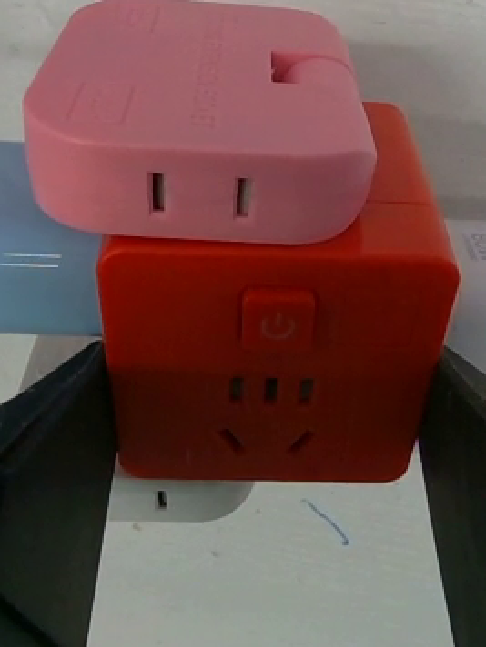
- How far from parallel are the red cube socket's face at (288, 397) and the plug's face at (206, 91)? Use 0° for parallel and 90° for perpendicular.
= 84 degrees
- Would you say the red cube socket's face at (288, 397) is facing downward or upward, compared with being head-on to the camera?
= Down
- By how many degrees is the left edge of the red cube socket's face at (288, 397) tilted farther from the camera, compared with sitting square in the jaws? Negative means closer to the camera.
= -1
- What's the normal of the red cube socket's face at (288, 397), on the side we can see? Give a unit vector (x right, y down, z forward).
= [-0.02, 0.63, -0.78]
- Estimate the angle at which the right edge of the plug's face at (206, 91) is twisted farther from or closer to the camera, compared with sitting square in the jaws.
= Farther by 5 degrees
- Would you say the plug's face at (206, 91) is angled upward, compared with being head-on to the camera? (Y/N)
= Y
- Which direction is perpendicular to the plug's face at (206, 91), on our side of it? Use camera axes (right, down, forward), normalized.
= [0.06, -0.71, -0.70]
